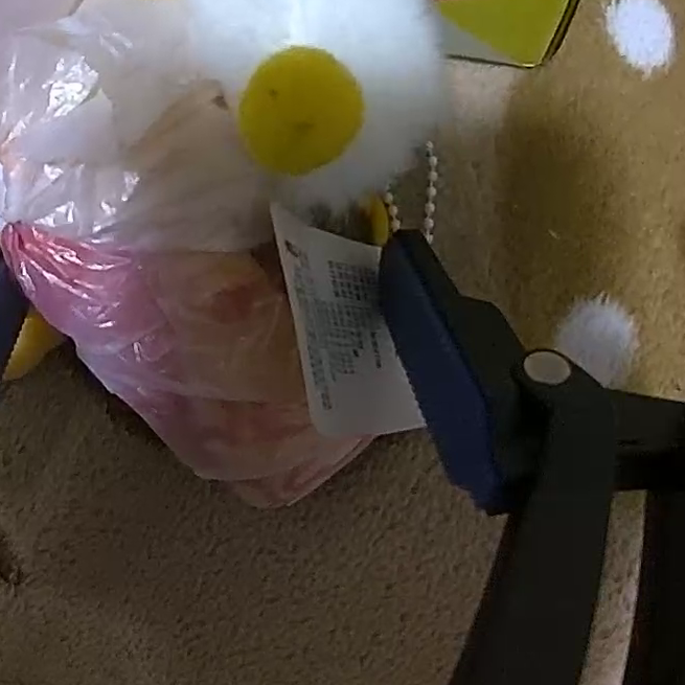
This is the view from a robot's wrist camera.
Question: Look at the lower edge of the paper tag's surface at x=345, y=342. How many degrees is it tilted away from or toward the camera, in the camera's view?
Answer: 6 deg away from the camera

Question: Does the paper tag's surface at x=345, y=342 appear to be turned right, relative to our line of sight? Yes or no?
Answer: yes

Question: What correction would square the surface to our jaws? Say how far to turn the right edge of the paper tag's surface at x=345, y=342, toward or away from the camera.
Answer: turn it 33 deg toward the camera

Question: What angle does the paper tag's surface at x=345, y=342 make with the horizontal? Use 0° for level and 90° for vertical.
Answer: 47 deg

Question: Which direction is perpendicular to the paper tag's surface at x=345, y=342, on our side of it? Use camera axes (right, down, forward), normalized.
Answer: x=0.71, y=0.07, z=-0.70

